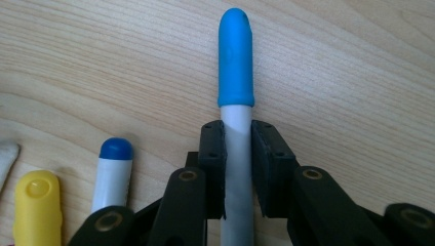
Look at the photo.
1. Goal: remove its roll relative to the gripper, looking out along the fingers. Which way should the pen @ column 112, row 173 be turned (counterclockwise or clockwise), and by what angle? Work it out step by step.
Ends: upper column 118, row 137; lower column 107, row 213
Axis, lower to upper (right, down, forward): x=0.13, y=-0.99, z=0.07
Fingers: x=-0.01, y=-0.31, z=0.95
Result: turn it counterclockwise by 8 degrees
